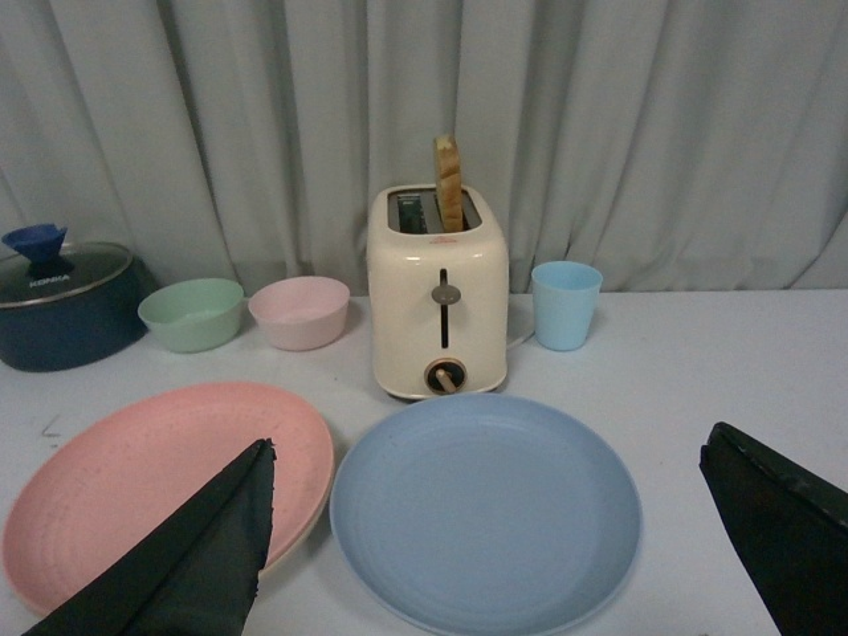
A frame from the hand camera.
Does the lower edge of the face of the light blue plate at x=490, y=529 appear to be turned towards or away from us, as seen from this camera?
Towards
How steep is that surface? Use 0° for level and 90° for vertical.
3°
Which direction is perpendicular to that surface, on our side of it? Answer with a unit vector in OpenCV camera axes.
x=-0.04, y=-0.86, z=-0.51
